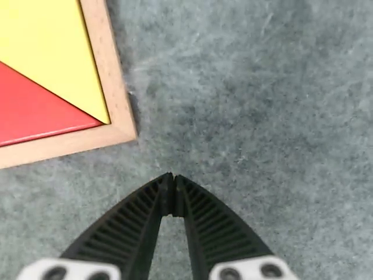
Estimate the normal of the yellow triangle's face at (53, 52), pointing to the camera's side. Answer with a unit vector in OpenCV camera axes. (0.09, 0.12, -0.99)
